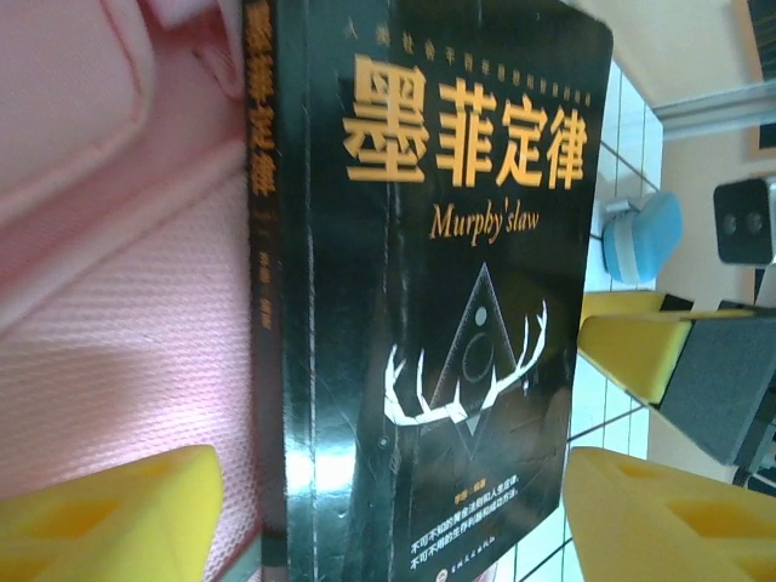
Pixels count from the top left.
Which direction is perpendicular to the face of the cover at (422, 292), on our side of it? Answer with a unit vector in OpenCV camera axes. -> (0.67, 0.17, -0.73)
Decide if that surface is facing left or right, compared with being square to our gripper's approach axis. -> right
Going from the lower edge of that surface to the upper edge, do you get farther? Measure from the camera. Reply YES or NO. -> NO
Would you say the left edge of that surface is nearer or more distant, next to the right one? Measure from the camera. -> nearer
